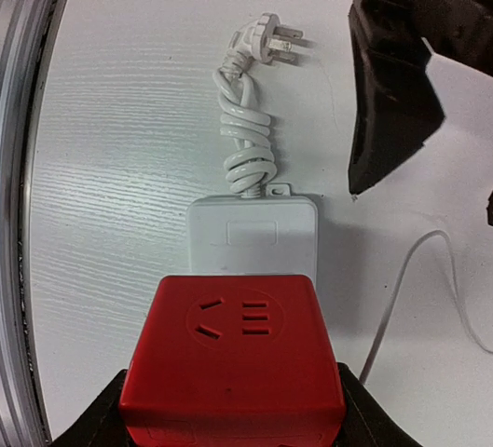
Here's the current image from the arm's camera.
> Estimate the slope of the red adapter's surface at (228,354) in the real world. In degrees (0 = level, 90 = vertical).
74 degrees
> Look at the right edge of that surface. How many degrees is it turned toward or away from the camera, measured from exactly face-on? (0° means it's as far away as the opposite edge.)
0 degrees
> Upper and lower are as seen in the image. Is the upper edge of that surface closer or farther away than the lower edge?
farther away
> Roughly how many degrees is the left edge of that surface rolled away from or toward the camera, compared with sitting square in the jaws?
1 degree toward
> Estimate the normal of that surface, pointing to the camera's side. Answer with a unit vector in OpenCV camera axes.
[0.02, -0.91, -0.41]
